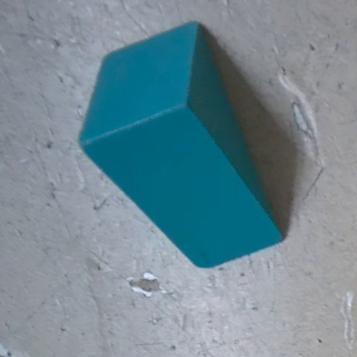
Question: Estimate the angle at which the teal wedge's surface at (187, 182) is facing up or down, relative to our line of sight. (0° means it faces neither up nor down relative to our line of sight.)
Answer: Down by 33°

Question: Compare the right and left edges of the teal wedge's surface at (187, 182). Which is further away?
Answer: The left edge

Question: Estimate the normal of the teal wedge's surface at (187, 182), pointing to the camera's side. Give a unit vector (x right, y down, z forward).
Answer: x=-0.18, y=0.53, z=-0.83

